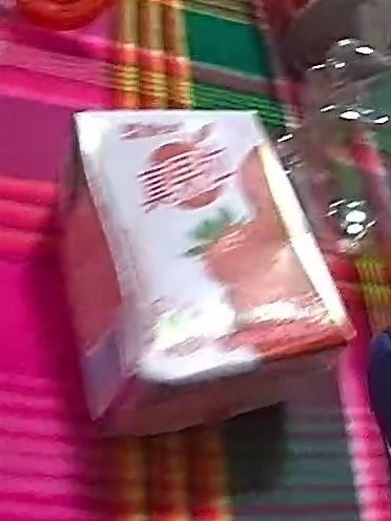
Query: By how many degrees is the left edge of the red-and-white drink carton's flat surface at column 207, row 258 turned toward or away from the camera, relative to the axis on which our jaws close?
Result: toward by 17°
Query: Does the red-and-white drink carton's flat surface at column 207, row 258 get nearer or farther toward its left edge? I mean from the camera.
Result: nearer
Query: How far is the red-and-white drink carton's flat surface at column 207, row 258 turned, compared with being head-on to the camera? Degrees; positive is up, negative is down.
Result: 33
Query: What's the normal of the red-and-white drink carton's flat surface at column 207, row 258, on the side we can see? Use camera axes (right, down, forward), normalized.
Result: x=0.34, y=-0.50, z=-0.79
